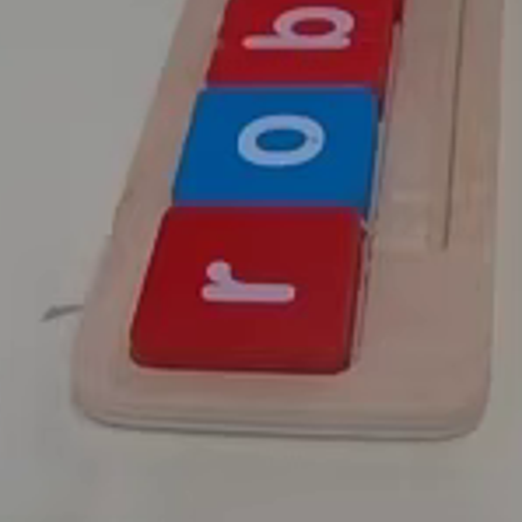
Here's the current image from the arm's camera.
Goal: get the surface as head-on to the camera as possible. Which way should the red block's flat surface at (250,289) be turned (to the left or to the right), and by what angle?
turn it right by 9 degrees
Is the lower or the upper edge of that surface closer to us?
lower
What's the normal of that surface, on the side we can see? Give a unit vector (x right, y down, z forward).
x=-0.11, y=-0.69, z=-0.71
